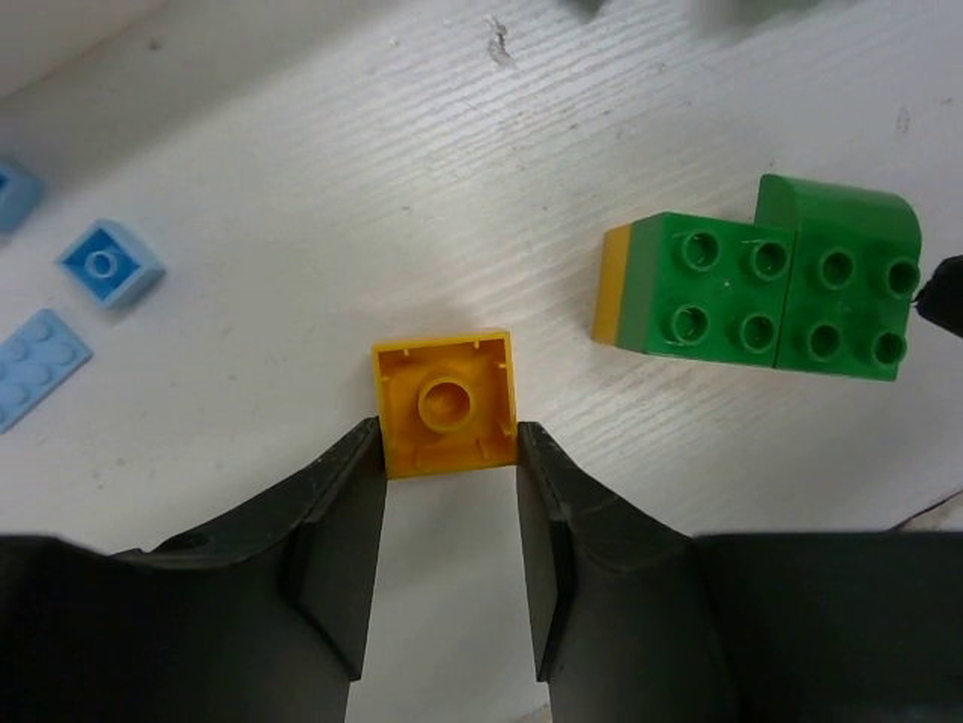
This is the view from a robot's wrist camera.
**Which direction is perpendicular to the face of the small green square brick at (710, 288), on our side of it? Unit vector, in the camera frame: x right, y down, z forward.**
(0.05, 0.10, -0.99)

